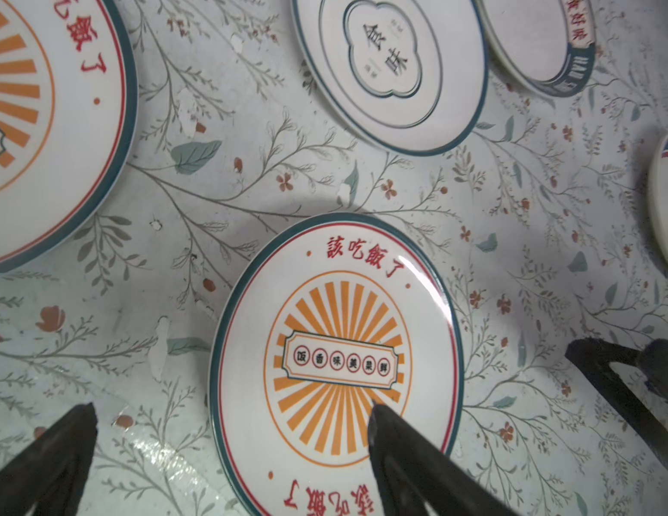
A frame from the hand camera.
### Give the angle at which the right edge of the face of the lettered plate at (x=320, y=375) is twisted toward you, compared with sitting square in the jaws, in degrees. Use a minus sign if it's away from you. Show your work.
Normal (right, down, forward): [0.60, -0.10, -0.79]
Line between the fingertips: [0.95, -0.01, 0.32]
Result: -18

